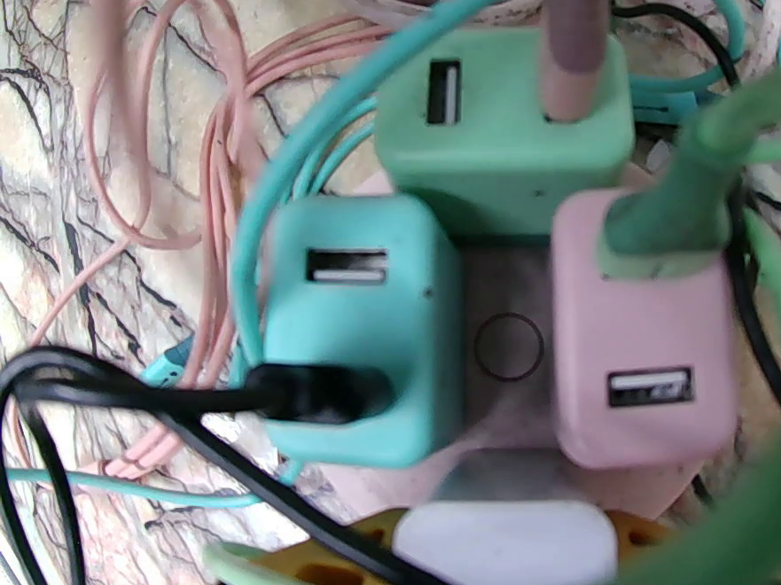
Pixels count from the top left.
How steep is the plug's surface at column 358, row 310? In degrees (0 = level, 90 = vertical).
4°

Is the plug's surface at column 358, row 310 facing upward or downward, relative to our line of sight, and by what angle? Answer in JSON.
{"direction": "up", "degrees": 9}

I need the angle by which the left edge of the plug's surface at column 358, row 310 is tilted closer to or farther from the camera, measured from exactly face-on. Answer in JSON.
{"direction": "farther", "degrees": 13}

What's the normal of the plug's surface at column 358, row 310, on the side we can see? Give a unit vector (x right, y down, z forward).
(-0.18, -0.18, -0.97)

